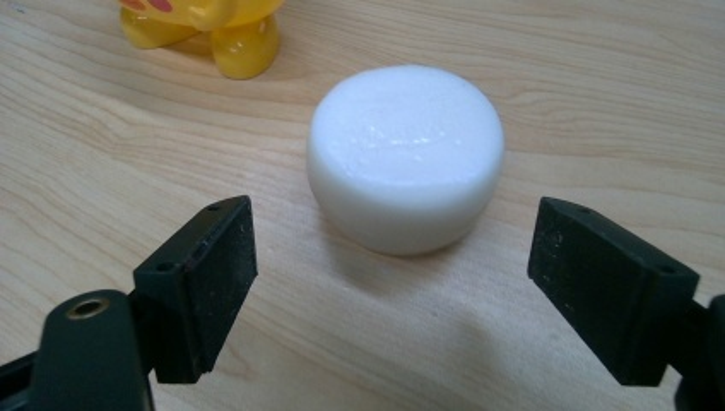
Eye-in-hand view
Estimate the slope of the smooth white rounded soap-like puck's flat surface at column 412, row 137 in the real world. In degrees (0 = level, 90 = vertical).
3 degrees.
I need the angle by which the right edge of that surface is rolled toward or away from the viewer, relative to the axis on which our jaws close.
Toward by 1 degree.
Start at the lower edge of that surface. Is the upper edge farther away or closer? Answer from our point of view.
Farther away.
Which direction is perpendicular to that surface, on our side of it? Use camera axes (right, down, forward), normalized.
x=-0.01, y=-0.46, z=-0.89
